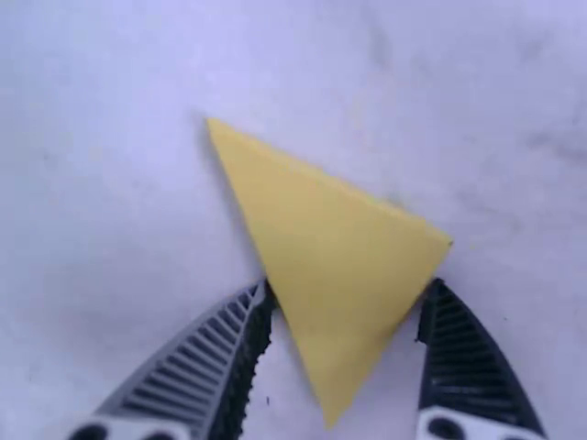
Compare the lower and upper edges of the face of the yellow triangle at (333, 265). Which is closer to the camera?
The upper edge.

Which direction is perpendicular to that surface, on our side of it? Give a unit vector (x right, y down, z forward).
[-0.06, 0.28, -0.96]

